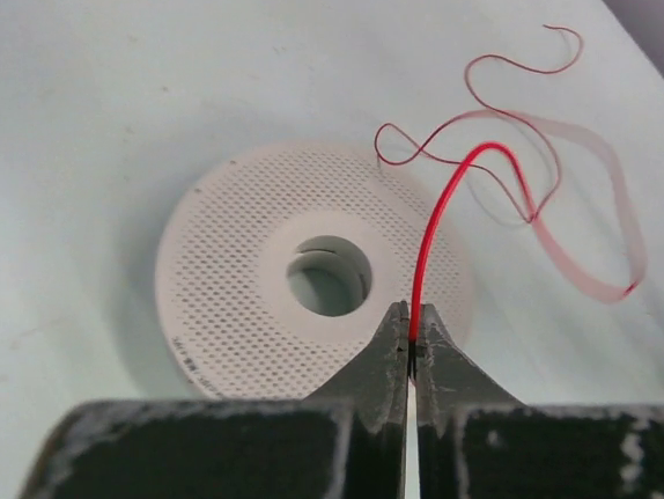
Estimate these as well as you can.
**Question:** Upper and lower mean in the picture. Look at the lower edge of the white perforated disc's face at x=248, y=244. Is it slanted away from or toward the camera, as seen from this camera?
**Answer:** toward

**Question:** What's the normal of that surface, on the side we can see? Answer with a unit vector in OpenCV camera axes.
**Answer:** (0.21, -0.39, -0.90)

